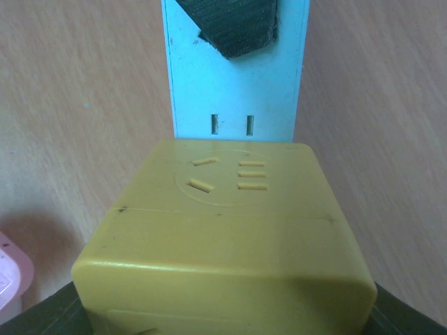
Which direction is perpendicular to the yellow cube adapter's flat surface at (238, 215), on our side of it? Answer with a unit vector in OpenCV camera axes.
x=0.02, y=-0.84, z=-0.55
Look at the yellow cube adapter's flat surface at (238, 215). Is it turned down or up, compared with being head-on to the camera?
up
